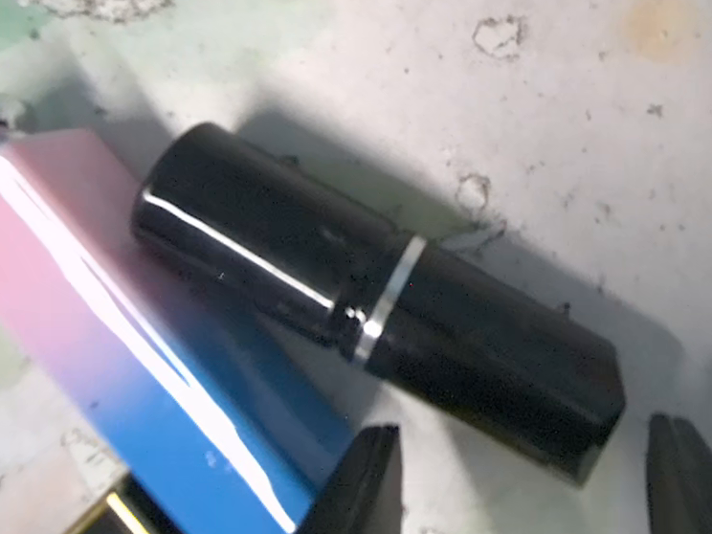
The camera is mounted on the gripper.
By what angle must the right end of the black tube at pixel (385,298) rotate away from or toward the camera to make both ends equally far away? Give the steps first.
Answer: Ends: right (614,431); left (155,164)
Axis, left to right (right, down, forward): (0.87, 0.48, -0.09)
Result: Turn it away from the camera by 2 degrees.
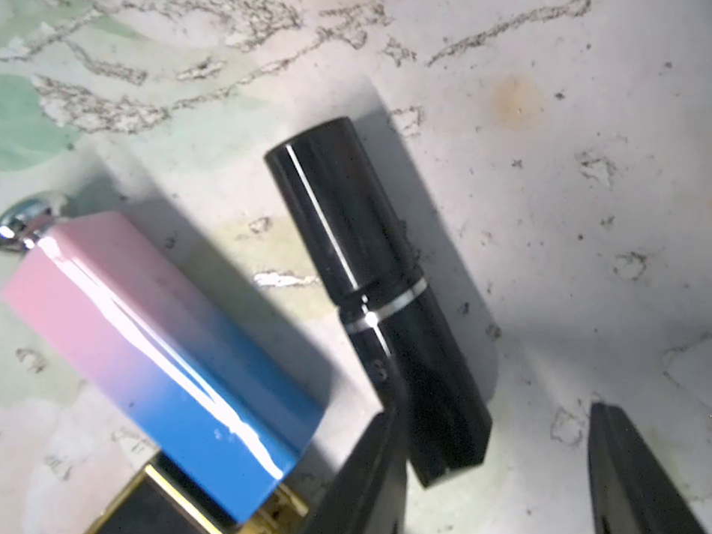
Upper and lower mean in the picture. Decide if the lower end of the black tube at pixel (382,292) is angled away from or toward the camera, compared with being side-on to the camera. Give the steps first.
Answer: Ends: lower (468,472); upper (306,131)
Axis, upper to lower (right, down, forward): (0.46, 0.88, 0.13)
Result: Away.
